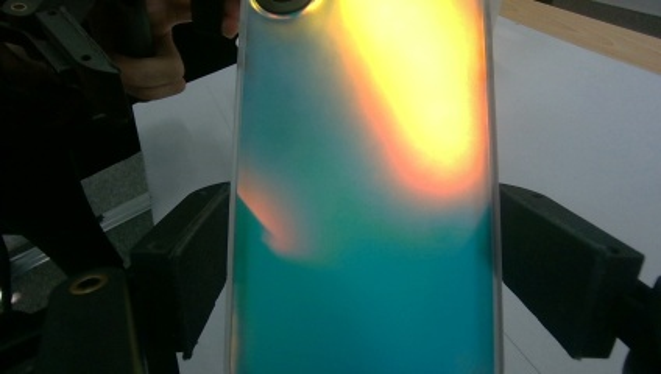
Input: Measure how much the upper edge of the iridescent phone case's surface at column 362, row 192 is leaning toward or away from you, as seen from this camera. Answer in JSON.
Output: {"direction": "away", "degrees": 7}
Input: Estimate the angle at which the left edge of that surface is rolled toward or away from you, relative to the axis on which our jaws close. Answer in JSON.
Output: {"direction": "away", "degrees": 2}
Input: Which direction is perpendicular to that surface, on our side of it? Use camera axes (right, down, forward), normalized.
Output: [-0.03, -0.13, -0.99]
